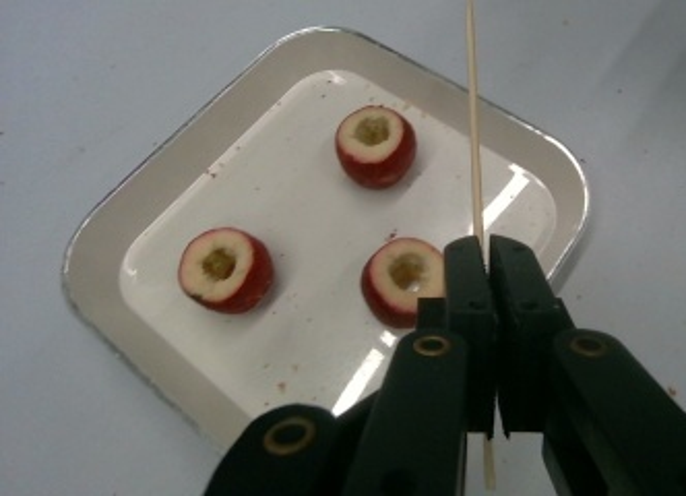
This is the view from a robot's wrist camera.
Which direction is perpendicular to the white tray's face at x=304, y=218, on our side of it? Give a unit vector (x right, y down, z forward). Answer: (-0.24, -0.37, -0.90)
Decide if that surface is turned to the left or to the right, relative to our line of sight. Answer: Left
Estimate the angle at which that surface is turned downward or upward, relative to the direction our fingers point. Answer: 39 degrees up
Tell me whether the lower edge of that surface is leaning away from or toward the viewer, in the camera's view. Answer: Toward
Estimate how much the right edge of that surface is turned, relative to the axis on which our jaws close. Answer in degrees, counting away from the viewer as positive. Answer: -3
